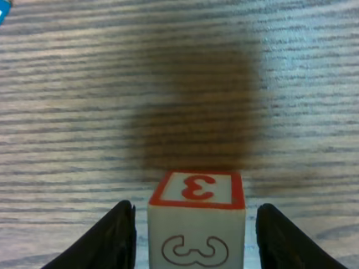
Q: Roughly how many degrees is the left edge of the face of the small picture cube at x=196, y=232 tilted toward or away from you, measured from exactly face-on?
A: away from me by 2°
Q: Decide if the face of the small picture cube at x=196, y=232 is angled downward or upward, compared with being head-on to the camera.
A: downward
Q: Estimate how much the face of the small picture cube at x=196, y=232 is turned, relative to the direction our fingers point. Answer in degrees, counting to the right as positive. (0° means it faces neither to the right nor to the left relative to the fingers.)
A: 0
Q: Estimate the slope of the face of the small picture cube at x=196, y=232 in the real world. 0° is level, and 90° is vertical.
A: 5°
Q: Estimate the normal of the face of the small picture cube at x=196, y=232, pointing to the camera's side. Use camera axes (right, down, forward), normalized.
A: x=-0.09, y=0.17, z=-0.98
